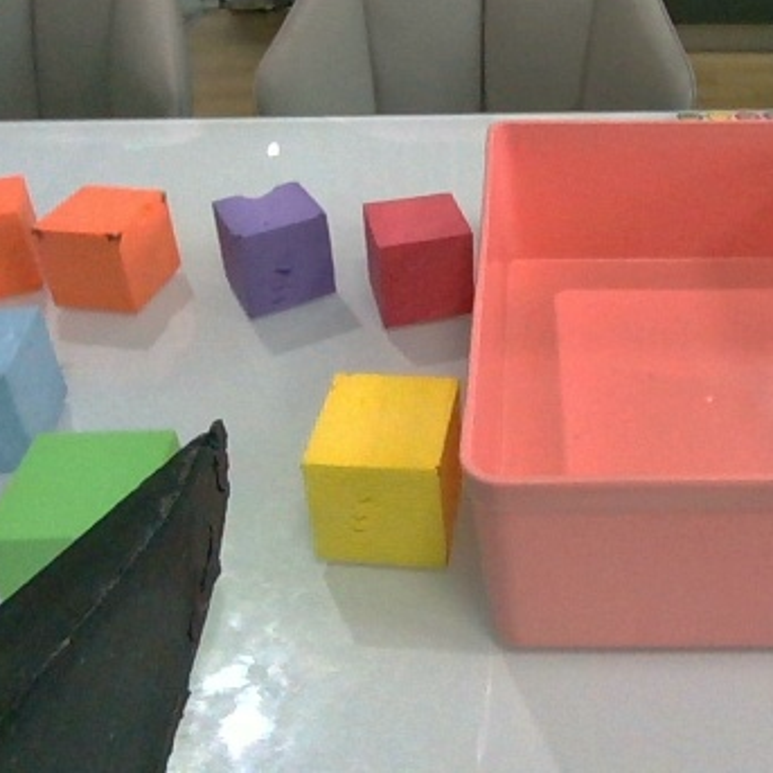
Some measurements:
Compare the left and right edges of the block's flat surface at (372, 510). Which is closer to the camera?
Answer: Right.
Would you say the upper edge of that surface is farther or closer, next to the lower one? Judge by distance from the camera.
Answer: Closer.
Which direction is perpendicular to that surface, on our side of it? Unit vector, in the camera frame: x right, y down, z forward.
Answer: x=-0.17, y=0.65, z=-0.74
